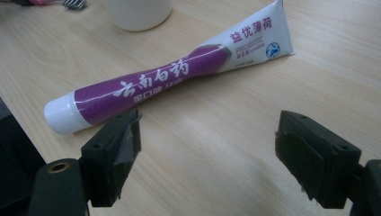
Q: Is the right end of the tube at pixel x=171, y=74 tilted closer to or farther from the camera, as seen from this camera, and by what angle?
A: farther from the camera by 6°
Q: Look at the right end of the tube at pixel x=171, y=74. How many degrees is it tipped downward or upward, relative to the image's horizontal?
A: upward by 22°
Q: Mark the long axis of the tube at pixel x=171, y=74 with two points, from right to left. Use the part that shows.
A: x=289, y=26 and x=48, y=123
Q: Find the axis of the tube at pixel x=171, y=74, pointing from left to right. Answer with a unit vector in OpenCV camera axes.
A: [0.92, -0.39, 0.10]
